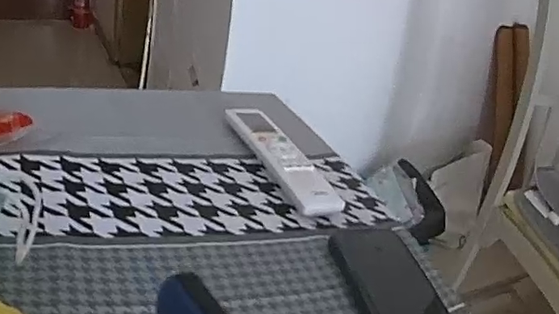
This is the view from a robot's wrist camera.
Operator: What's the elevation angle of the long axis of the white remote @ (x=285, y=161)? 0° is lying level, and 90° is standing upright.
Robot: 0°
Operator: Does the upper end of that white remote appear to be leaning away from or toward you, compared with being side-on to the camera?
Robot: Away
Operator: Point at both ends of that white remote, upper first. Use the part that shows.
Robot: (x=232, y=104) and (x=334, y=220)
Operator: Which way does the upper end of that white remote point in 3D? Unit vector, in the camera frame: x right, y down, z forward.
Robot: (-0.48, -0.49, 0.73)
